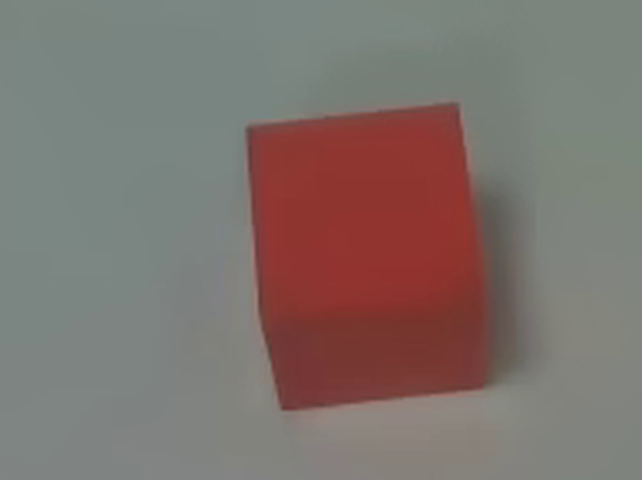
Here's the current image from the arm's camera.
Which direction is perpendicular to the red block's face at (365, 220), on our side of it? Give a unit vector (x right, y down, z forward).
x=-0.04, y=-0.45, z=-0.89
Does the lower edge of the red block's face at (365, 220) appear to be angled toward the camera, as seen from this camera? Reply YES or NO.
YES
